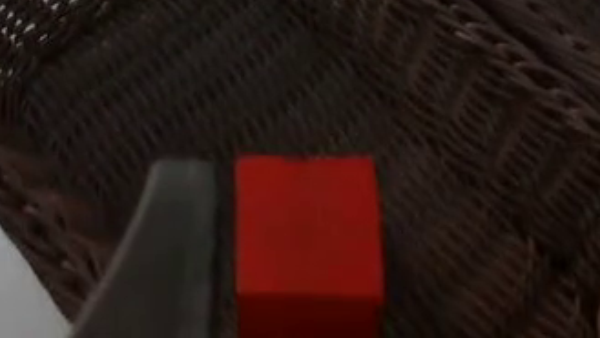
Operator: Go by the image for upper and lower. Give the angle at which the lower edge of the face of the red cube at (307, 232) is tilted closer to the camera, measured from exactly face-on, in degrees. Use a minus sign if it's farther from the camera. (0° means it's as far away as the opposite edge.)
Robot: 23
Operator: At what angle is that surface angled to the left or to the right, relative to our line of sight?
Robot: To the right by 4°
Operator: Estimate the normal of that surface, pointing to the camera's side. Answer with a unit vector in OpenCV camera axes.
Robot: (0.06, -0.44, -0.90)
